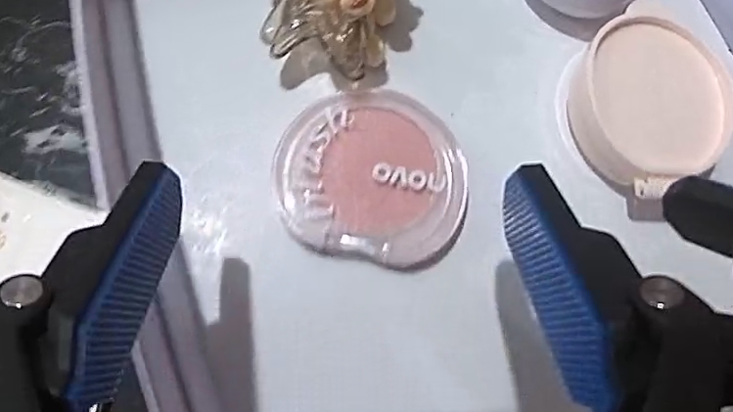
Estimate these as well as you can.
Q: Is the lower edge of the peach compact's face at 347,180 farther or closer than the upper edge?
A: Closer
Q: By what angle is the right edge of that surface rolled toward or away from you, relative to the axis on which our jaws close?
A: 6 degrees away
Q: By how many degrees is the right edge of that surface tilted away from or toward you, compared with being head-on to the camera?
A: 7 degrees away
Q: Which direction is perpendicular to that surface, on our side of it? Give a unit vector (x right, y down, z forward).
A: (0.15, -0.16, -0.98)
